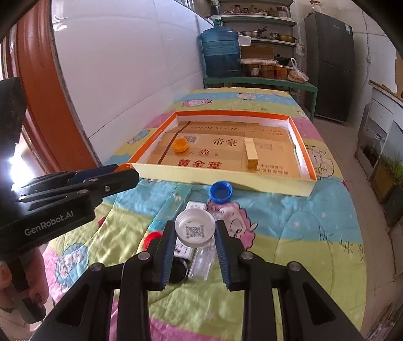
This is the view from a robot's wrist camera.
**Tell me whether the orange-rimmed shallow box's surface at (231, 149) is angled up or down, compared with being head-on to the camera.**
Up

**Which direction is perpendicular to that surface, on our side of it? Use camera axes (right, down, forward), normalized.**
x=-0.11, y=-0.73, z=-0.67

